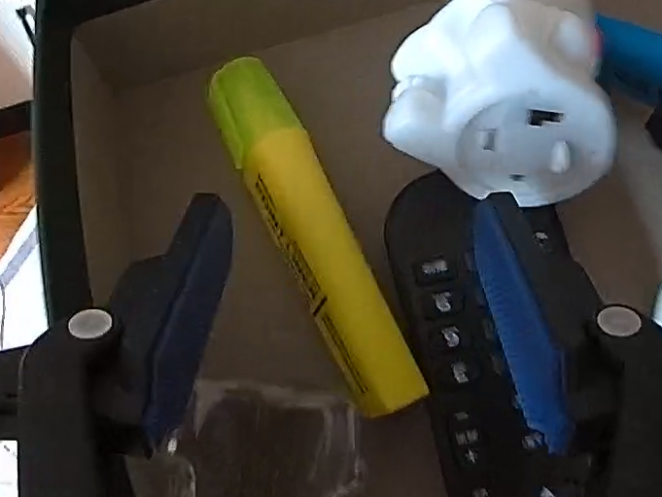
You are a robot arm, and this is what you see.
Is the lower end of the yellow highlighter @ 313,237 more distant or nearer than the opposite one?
nearer

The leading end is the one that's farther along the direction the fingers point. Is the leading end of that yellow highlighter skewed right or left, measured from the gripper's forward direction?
left

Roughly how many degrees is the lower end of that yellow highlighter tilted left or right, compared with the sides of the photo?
right by 26 degrees

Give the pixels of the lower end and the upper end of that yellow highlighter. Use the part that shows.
401,408 and 231,61

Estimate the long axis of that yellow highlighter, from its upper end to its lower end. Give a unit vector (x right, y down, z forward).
[0.43, 0.87, -0.26]

